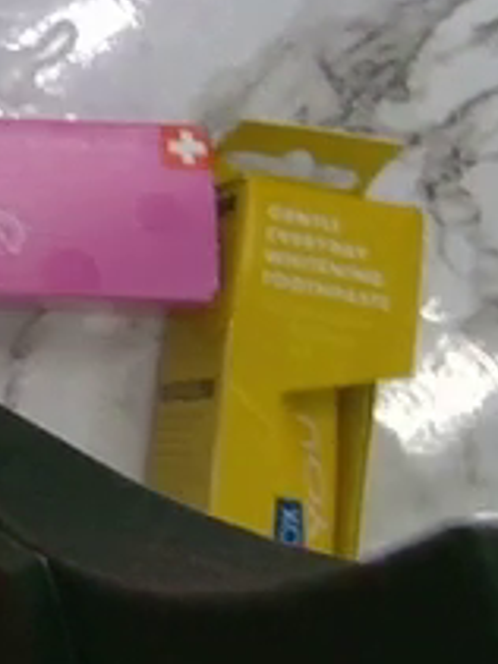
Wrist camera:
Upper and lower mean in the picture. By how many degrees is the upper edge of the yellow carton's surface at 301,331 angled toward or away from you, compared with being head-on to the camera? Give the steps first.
Normal (right, down, forward): (0.43, -0.06, -0.90)
Result: Away from me by 4 degrees.
